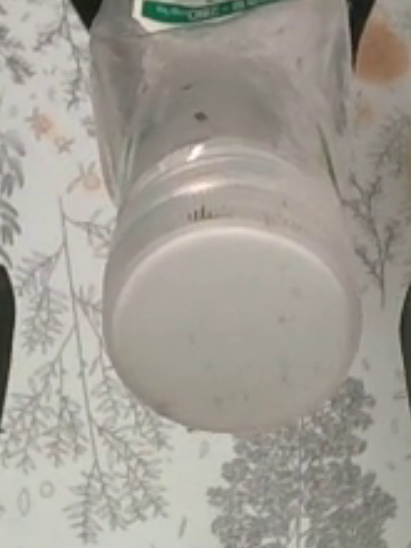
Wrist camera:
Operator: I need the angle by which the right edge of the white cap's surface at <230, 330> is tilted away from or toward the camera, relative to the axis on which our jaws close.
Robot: toward by 1 degree
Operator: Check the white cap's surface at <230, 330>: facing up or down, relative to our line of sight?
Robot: down
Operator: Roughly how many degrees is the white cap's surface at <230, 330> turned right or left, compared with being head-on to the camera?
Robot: left by 1 degree
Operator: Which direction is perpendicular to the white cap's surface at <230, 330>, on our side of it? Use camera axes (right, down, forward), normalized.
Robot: x=-0.04, y=0.52, z=-0.85
